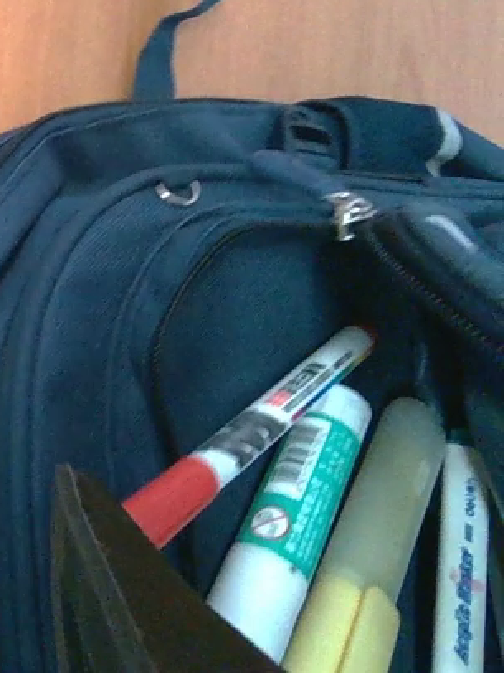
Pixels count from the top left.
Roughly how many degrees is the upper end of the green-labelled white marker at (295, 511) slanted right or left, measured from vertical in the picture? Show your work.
Ends: upper (345, 386); lower (242, 641)
Result: 22 degrees right

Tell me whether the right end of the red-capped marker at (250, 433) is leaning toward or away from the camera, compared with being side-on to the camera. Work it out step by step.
Ends: right (364, 330); left (141, 530)
Axis, left to right (right, down, forward): (0.47, -0.37, 0.80)
Result: Away

